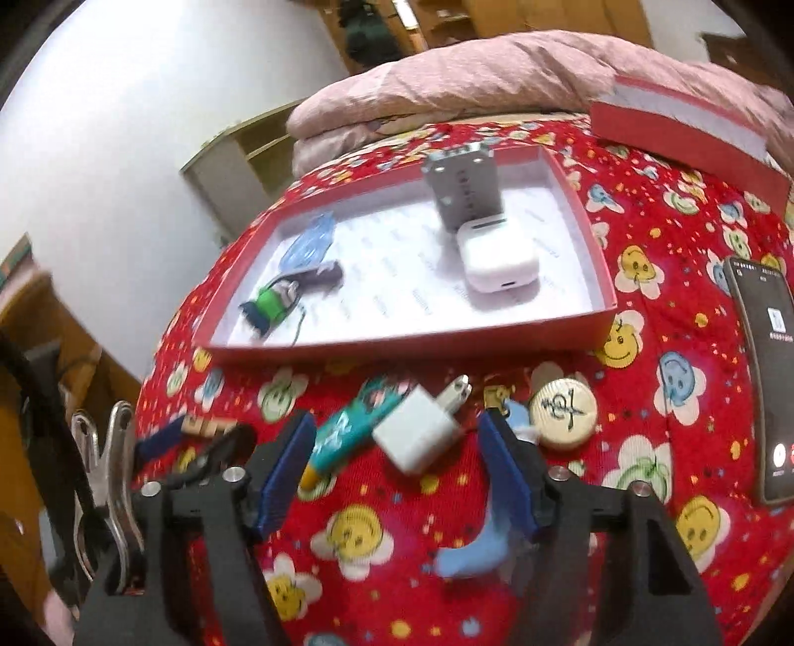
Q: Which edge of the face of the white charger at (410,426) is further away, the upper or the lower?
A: The upper edge.
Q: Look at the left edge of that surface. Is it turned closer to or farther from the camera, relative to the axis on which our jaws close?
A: Farther from the camera.
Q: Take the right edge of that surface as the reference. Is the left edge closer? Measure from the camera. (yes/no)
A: No.
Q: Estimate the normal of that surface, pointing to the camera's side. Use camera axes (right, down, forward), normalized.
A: x=-0.40, y=-0.48, z=-0.78
